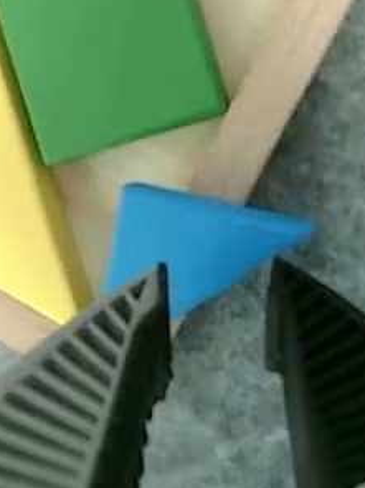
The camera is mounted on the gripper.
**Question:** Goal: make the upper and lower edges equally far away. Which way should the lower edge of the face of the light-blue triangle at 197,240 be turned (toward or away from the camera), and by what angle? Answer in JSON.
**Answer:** {"turn": "toward", "degrees": 13}

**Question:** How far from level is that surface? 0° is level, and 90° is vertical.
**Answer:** 4°

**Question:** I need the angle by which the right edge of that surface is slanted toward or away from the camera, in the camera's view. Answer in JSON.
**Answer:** {"direction": "toward", "degrees": 14}

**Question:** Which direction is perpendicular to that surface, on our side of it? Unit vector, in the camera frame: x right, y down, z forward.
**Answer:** [-0.25, 0.22, -0.94]

